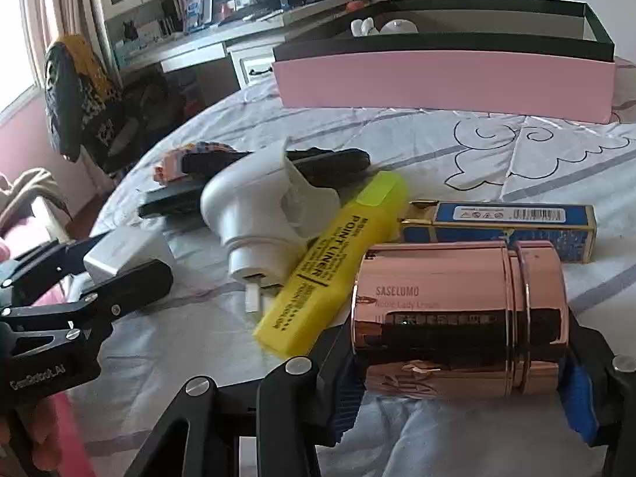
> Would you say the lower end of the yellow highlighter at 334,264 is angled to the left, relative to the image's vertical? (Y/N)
Y
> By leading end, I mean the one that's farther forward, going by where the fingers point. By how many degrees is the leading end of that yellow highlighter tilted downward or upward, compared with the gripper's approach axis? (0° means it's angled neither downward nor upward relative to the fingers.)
27° upward
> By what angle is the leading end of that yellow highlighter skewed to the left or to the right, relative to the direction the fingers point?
21° to the right
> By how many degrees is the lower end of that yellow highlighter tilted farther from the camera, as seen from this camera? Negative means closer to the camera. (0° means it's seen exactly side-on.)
-29
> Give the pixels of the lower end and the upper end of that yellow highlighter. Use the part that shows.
273,353 and 399,176
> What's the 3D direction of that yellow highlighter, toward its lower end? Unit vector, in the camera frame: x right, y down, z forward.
(-0.56, 0.68, -0.47)
